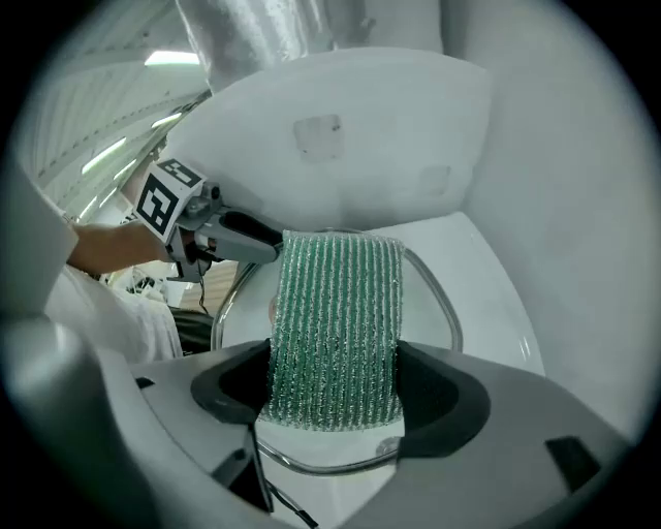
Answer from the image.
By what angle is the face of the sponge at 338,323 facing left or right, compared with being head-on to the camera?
right by 7°
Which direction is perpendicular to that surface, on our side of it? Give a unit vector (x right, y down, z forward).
x=0.07, y=-0.34, z=-0.94
